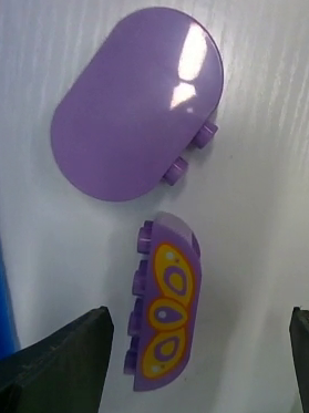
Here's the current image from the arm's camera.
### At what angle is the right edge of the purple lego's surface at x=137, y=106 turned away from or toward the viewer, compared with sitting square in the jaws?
4° away from the viewer

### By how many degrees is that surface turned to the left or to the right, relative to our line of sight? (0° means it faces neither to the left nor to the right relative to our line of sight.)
6° to the left

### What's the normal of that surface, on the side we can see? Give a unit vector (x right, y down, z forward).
[-0.08, 0.15, -0.99]

